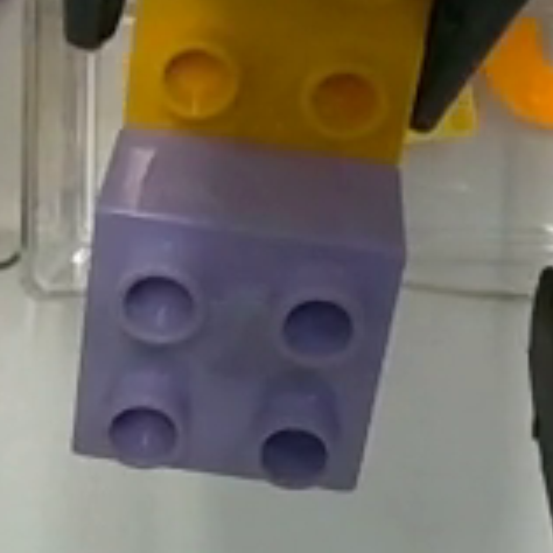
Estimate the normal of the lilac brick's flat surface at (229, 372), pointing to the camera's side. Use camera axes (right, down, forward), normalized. [0.00, 0.46, -0.89]
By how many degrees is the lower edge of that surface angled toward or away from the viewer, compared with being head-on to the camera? away from the viewer by 32 degrees
